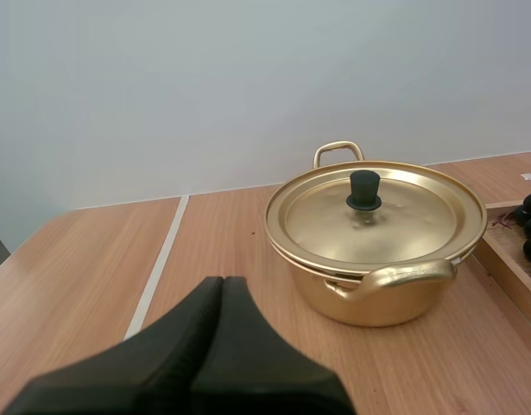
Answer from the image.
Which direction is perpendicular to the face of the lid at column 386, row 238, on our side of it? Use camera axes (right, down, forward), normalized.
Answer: x=-0.16, y=-0.85, z=-0.50
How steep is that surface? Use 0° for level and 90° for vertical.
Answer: 1 degree
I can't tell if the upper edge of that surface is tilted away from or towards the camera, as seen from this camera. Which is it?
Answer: away from the camera
